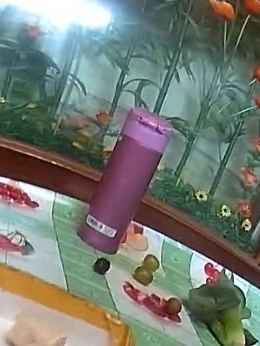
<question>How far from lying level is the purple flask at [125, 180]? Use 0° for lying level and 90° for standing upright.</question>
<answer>90°</answer>
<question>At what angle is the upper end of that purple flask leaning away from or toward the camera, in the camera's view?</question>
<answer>toward the camera by 7°</answer>
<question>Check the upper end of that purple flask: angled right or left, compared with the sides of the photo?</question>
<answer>right</answer>
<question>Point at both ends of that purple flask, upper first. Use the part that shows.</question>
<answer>[153, 113] and [94, 247]</answer>
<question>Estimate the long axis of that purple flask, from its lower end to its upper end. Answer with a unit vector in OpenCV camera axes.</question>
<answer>[0.43, -0.90, -0.10]</answer>
